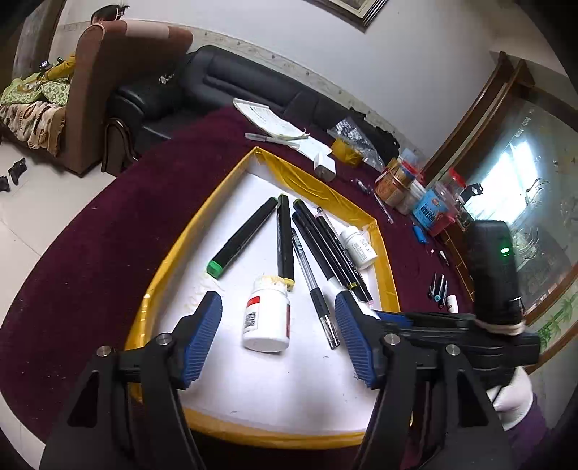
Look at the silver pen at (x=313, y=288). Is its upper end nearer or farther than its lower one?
Farther
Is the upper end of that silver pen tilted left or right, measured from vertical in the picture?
Left
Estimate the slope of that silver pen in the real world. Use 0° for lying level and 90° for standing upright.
2 deg
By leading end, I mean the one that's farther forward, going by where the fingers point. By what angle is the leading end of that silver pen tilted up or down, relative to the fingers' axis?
36 deg up
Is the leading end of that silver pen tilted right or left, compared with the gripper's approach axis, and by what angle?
18 deg left
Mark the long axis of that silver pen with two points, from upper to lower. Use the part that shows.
(x=290, y=229) and (x=336, y=347)
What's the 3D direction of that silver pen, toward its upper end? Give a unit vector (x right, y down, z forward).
x=-0.29, y=-0.75, z=0.60
